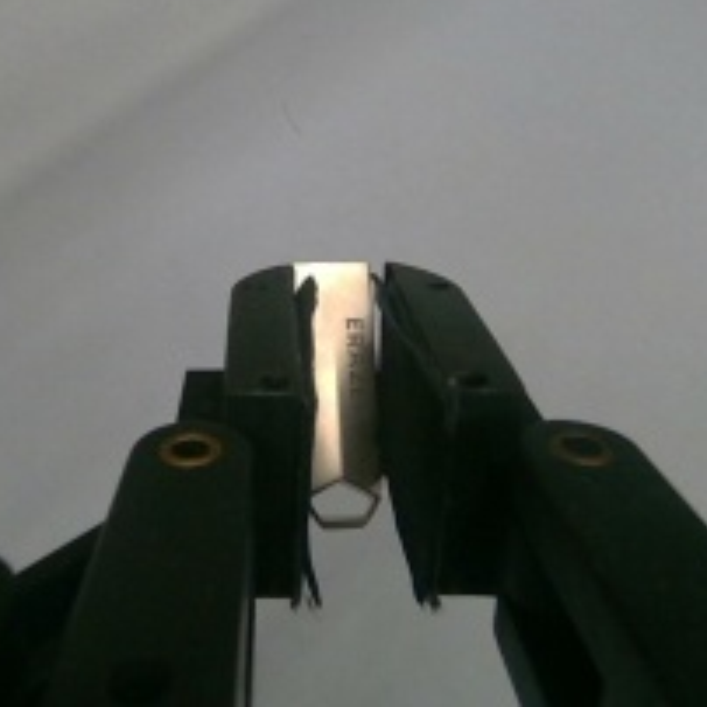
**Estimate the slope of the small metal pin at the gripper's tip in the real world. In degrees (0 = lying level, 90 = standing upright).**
1°

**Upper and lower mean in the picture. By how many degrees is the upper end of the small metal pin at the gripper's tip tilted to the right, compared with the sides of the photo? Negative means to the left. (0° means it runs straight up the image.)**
-2

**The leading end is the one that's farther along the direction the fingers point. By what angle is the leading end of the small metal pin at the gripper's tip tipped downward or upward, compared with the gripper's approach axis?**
46° upward

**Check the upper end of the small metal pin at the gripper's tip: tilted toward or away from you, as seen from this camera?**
away from me

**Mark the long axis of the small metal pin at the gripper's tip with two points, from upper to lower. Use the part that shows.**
(342,262) and (350,526)

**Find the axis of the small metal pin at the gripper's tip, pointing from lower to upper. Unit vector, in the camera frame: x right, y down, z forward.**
(-0.03, -0.93, 0.37)

